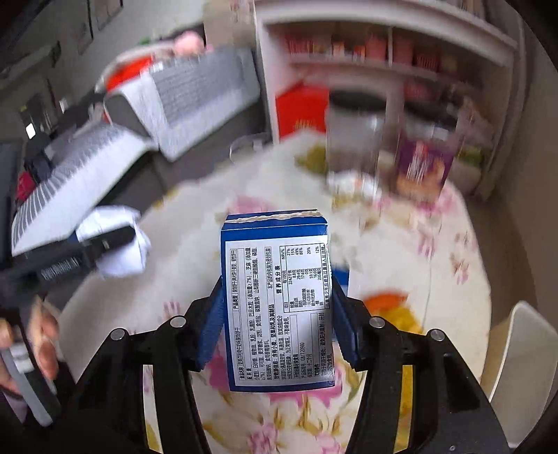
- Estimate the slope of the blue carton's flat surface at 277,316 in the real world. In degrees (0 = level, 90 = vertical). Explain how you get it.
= Normal (right, down, forward): (0.04, -0.28, -0.96)
Up: (-0.11, -0.66, -0.74)
Result: 27 degrees
